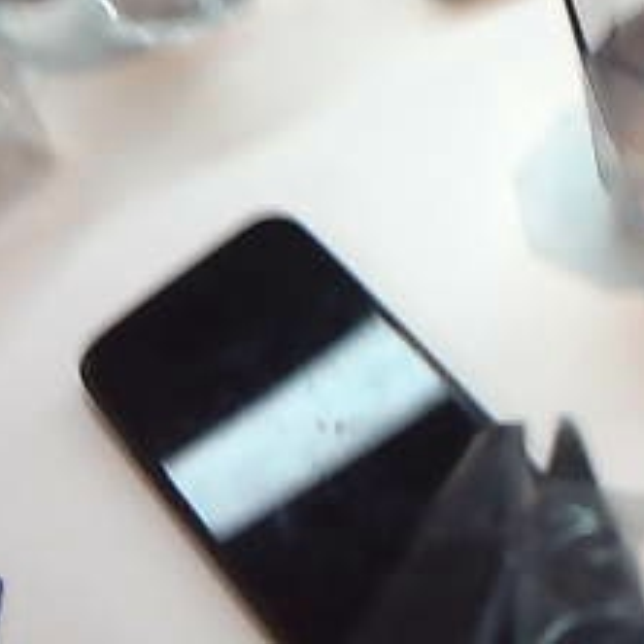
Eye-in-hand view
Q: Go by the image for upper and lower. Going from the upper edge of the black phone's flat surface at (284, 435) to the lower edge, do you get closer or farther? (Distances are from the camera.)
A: Closer.
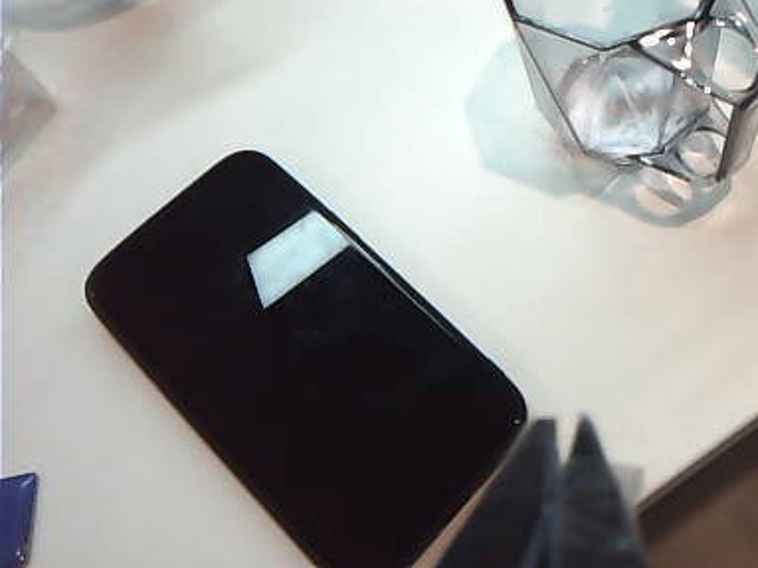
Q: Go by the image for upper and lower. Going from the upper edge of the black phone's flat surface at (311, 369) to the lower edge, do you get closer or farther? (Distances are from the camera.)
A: Closer.
